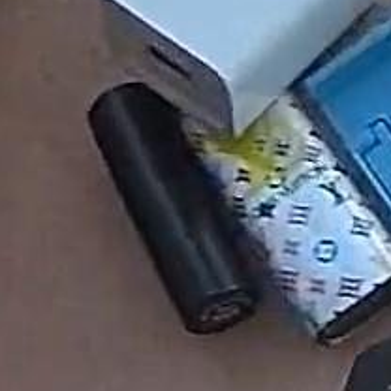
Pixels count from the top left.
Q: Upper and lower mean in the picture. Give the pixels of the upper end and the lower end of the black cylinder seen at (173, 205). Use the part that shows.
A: (117, 86) and (234, 323)
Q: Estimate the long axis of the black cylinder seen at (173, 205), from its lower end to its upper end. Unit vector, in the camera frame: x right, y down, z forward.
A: x=-0.41, y=-0.80, z=0.44
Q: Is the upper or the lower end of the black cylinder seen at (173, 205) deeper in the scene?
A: upper
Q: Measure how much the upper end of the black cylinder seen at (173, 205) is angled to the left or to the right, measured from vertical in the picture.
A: 26° left
